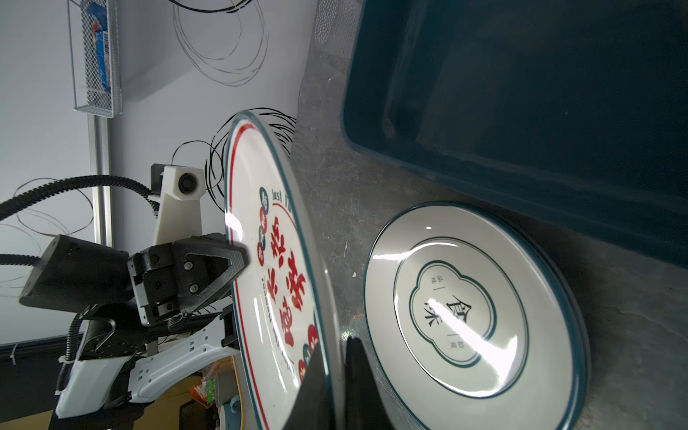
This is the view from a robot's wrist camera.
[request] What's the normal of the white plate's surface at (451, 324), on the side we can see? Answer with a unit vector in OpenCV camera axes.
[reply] [-0.84, -0.06, -0.54]
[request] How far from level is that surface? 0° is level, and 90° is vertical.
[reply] 5°
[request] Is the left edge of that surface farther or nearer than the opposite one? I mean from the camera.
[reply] farther
